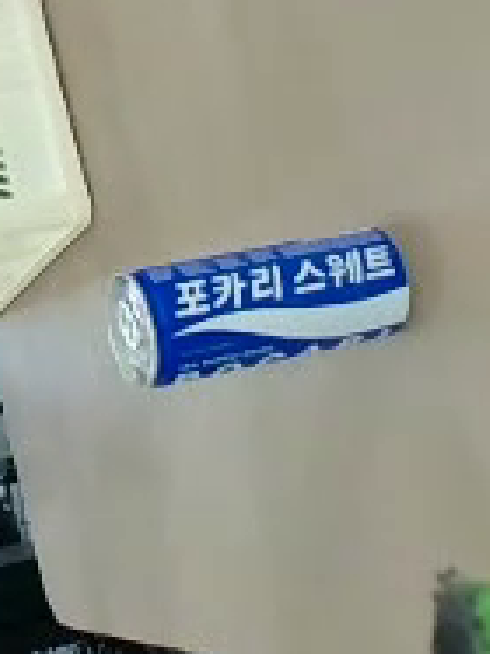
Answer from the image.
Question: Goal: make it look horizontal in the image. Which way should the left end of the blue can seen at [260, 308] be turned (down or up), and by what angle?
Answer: Turn it up by 12 deg.

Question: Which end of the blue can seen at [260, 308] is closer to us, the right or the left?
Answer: The left end.

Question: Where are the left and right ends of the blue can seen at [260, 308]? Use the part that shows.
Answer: [110, 339] and [410, 277]

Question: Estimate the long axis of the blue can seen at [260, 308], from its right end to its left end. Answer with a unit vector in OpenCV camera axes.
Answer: [-0.93, 0.19, -0.31]

